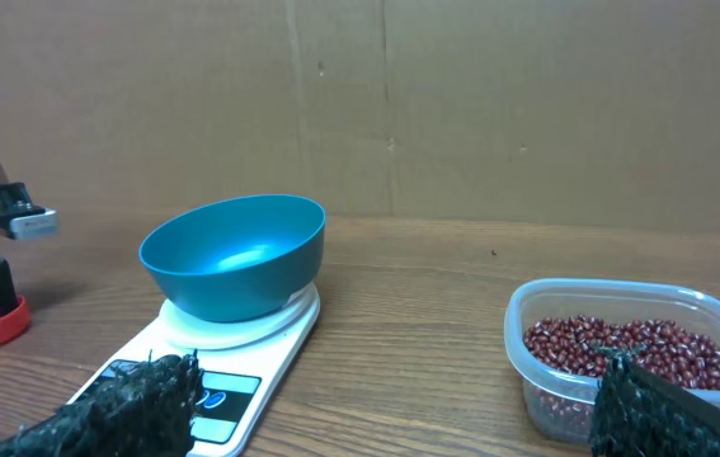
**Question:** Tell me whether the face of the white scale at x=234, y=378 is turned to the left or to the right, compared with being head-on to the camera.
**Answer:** left

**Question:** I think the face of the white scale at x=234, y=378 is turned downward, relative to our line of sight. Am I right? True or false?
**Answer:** false

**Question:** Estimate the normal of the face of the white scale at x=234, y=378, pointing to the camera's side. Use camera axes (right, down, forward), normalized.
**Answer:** x=-0.11, y=-0.86, z=-0.51

